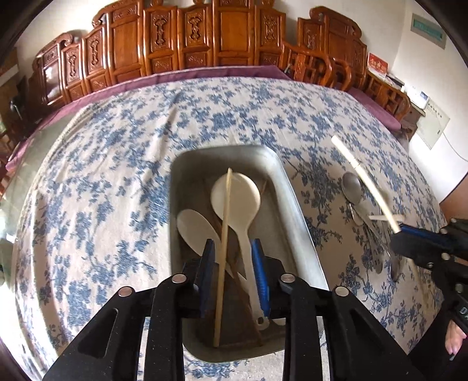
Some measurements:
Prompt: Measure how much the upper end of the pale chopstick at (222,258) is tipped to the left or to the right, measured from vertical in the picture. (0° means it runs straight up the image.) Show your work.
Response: Ends: upper (230,168); lower (216,347)
Result: 4° right

